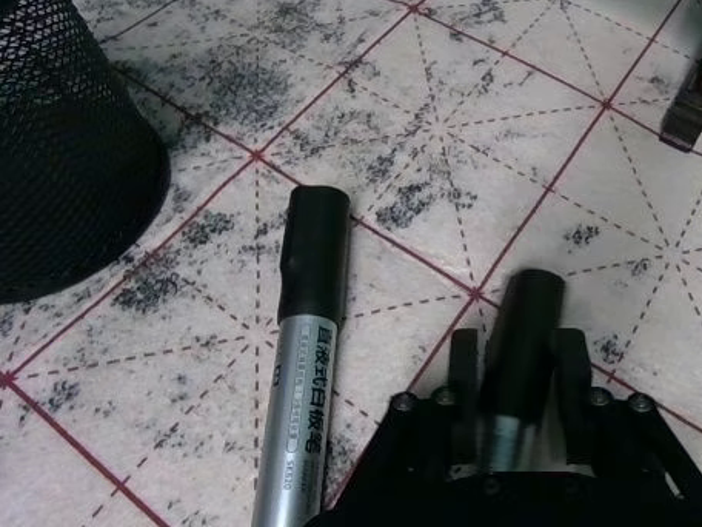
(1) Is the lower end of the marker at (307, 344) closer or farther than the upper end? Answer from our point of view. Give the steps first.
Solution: Ends: lower (290, 526); upper (322, 186)
Axis, upper to lower (right, down, forward): (-0.04, 0.91, -0.41)
Result: closer
